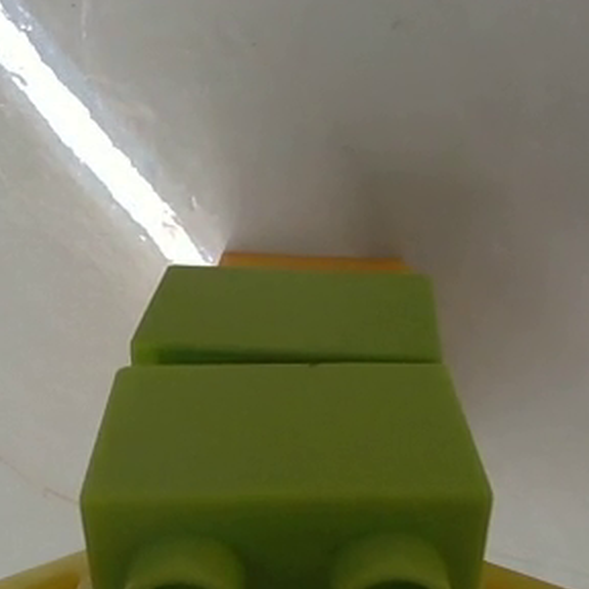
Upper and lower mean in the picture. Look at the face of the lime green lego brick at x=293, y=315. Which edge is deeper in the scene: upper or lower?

upper

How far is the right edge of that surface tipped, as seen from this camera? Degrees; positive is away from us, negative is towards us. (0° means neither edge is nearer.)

0

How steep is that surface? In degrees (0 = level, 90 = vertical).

89°

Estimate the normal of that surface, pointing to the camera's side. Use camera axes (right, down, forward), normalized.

(0.00, -0.88, -0.47)

